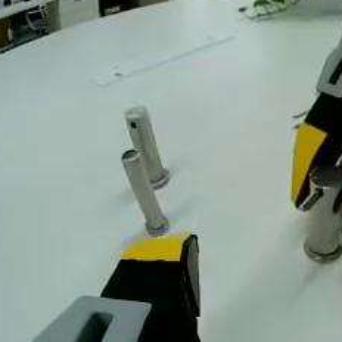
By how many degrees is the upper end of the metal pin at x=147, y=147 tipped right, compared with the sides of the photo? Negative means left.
-21

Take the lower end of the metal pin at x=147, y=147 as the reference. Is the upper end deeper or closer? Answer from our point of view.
Closer

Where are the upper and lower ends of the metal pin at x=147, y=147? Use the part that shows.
x=133, y=107 and x=163, y=186

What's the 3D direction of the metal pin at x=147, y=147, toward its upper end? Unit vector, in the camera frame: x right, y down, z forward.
x=-0.29, y=-0.74, z=-0.61

